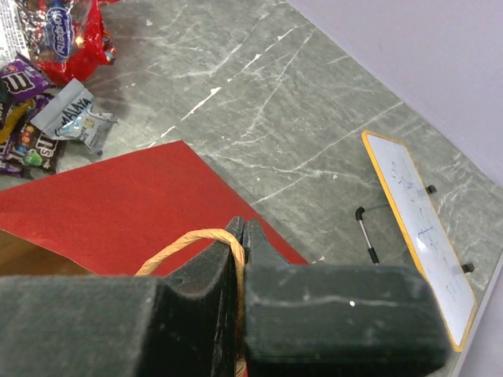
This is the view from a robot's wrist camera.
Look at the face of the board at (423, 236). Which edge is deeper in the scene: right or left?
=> Right.
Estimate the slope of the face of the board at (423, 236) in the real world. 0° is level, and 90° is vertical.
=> 34 degrees.
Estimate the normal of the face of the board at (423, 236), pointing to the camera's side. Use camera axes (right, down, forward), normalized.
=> [0.70, -0.38, -0.61]
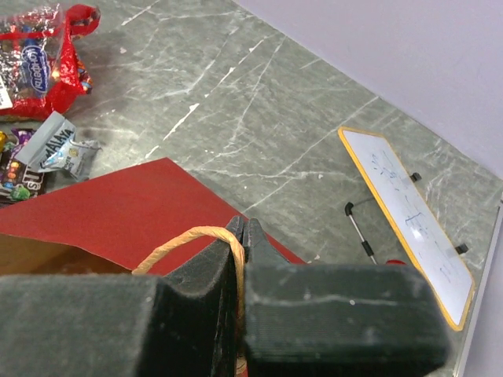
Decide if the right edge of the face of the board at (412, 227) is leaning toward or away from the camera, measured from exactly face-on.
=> Away.
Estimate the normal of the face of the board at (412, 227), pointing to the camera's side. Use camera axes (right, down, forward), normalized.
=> [0.65, -0.48, -0.59]
